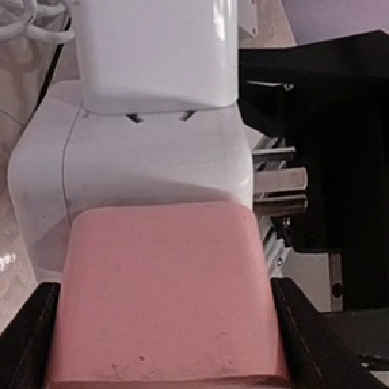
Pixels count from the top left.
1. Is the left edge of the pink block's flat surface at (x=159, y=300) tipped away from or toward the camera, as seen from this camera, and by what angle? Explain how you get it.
Normal (right, down, forward): [-0.05, -0.74, -0.67]
Result: 6 deg away
